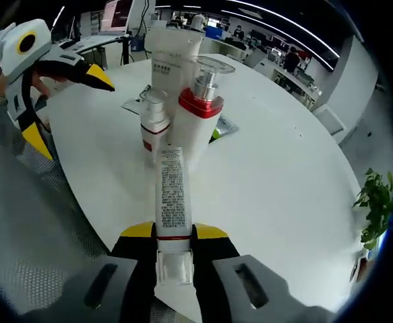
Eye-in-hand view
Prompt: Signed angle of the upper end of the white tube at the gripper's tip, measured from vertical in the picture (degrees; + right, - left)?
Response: -2

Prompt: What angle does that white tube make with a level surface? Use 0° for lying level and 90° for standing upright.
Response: 6°

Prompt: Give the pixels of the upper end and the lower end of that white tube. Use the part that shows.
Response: (171, 146) and (175, 284)

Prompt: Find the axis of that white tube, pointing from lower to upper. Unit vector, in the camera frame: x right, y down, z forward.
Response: [-0.10, -0.89, 0.45]

